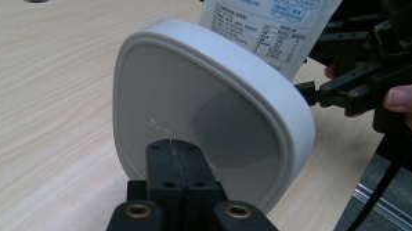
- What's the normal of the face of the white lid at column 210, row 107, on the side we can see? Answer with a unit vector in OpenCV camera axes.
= [-0.40, 0.50, -0.77]
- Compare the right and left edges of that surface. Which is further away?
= the left edge
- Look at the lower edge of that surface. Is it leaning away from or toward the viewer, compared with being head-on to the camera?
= away from the viewer
